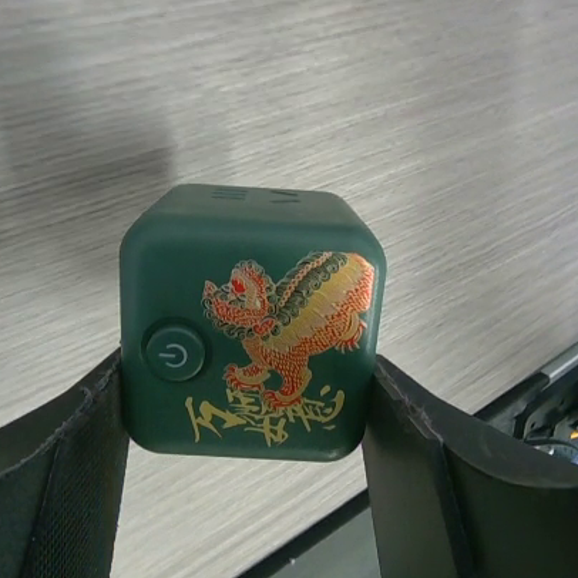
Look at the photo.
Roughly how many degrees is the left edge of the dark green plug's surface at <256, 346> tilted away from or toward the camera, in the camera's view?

toward by 1°

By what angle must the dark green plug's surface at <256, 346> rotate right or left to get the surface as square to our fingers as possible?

turn it left by 1°

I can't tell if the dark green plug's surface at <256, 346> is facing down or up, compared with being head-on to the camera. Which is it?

down

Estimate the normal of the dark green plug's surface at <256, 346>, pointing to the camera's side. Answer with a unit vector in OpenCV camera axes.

x=0.07, y=0.26, z=-0.96

